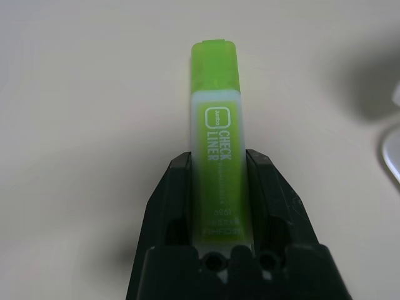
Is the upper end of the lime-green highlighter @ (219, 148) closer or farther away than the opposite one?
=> farther away
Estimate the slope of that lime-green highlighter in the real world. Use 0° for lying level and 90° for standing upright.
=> 3 degrees
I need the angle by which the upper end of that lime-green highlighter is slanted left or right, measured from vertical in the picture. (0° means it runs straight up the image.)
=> 2 degrees left
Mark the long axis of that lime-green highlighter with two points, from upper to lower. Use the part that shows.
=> (215, 40) and (222, 256)
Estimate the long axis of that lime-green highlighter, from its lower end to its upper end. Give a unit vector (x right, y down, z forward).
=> [-0.01, -0.94, 0.33]
